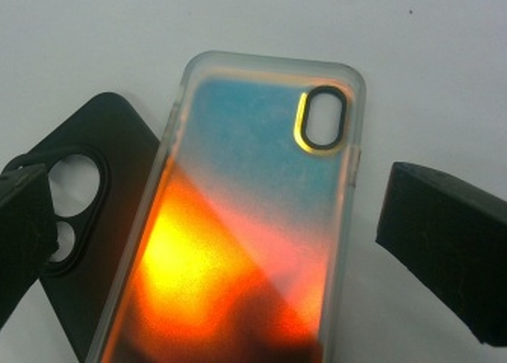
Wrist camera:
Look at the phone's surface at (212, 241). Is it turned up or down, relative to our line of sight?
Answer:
up
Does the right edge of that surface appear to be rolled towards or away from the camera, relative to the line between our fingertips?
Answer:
towards the camera
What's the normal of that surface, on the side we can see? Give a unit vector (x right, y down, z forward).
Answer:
x=-0.01, y=-0.34, z=-0.94
